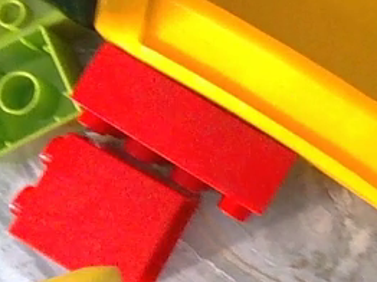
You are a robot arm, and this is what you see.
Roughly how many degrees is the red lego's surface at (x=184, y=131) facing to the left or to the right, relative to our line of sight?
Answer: To the left by 13°.
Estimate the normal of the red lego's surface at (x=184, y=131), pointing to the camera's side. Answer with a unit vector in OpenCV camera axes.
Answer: [-0.21, -0.05, -0.98]
